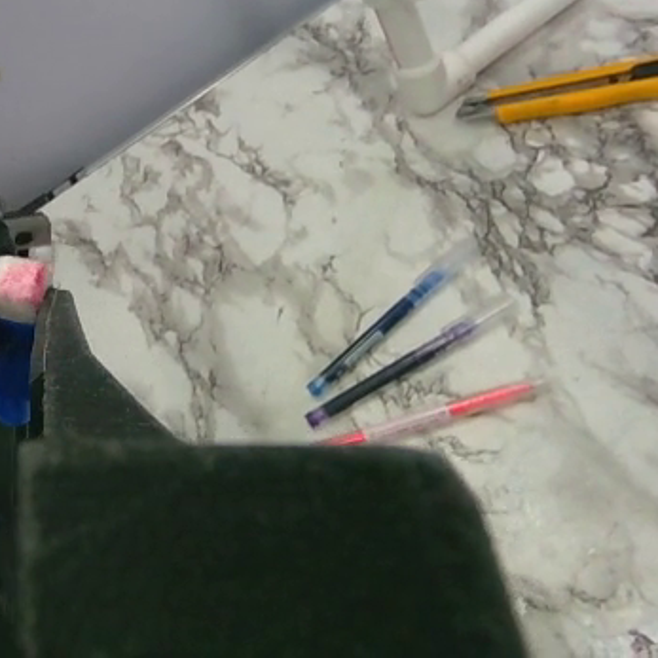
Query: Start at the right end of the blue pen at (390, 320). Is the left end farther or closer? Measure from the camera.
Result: closer
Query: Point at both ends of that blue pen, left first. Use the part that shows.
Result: (311, 392) and (474, 243)
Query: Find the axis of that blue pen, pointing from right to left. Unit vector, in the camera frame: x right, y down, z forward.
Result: [-0.71, 0.68, -0.20]
